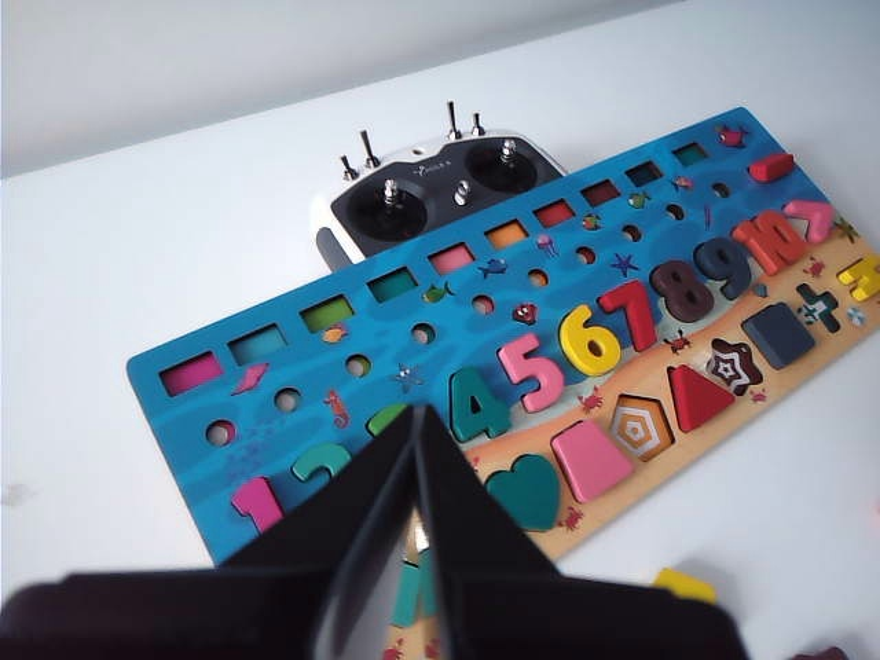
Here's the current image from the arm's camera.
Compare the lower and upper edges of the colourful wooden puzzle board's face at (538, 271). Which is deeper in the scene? Upper
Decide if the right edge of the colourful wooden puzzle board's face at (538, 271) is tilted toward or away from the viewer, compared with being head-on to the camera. Away
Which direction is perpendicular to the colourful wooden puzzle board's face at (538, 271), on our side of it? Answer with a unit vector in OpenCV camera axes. x=0.19, y=-0.43, z=-0.88
